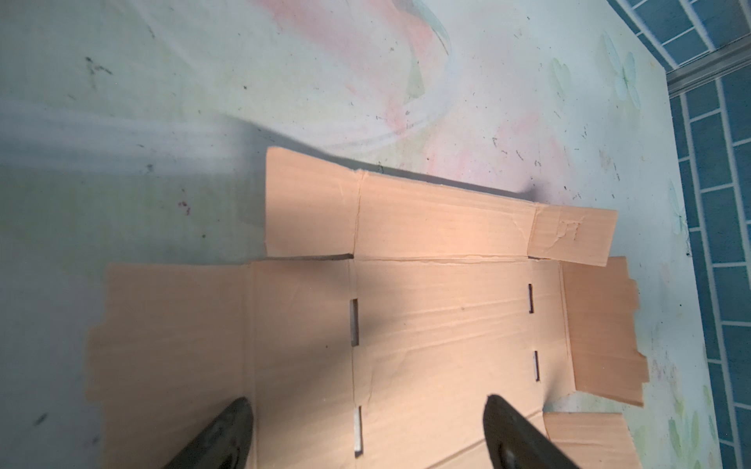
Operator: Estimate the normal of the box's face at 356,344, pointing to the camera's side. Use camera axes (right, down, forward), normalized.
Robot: (0.52, -0.14, -0.85)
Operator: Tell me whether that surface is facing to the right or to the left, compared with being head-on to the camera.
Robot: Right
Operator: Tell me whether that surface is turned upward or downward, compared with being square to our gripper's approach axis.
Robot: Up
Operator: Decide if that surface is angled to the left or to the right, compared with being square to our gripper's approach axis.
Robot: Right
